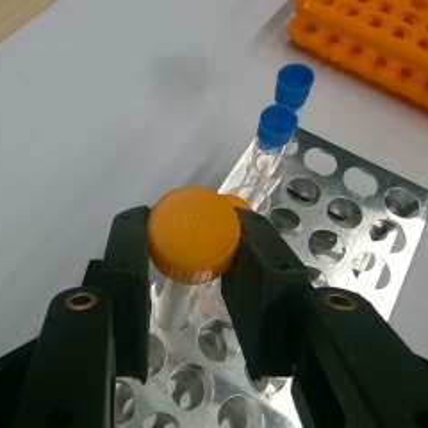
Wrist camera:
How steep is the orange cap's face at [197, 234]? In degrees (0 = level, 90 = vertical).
2 degrees.

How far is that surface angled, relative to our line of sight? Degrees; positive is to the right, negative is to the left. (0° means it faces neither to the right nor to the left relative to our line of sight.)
5

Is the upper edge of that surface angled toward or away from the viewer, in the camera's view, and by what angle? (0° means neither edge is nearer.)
Away from the viewer by 23 degrees.

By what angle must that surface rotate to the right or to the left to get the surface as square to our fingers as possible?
Turn it to the right by 2 degrees.

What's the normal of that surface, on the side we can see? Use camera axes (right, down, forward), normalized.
[0.12, -0.44, -0.89]

